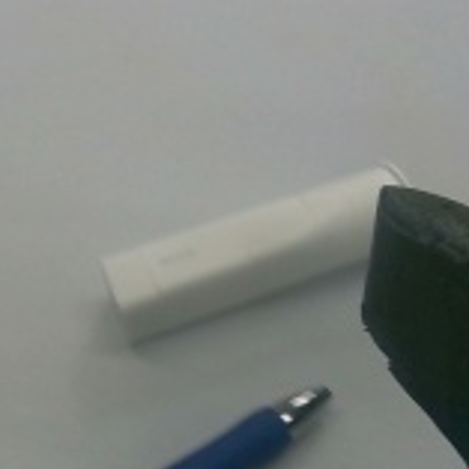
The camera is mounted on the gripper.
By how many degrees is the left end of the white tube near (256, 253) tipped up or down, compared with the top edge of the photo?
down by 20 degrees
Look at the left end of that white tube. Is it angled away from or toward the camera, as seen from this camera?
toward the camera
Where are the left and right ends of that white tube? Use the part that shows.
(114, 305) and (410, 197)
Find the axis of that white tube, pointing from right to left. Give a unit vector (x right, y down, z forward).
x=-0.91, y=0.34, z=-0.24
